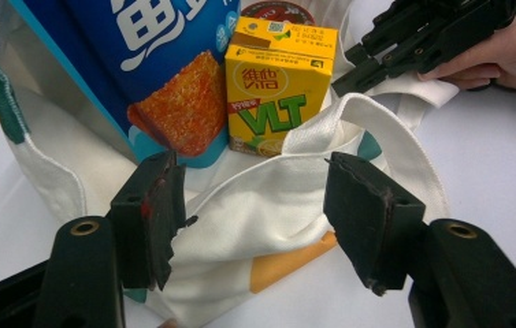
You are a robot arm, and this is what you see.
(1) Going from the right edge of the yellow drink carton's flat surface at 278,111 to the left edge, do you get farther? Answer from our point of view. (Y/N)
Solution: Y
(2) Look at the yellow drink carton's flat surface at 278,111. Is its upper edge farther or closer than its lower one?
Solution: closer
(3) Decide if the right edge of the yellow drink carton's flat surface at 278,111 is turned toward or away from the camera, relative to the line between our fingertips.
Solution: toward the camera
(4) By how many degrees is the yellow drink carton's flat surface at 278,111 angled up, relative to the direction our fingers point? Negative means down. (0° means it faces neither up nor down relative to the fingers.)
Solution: -43
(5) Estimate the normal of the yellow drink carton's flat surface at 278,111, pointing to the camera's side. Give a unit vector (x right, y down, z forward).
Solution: (-0.19, 0.85, -0.50)
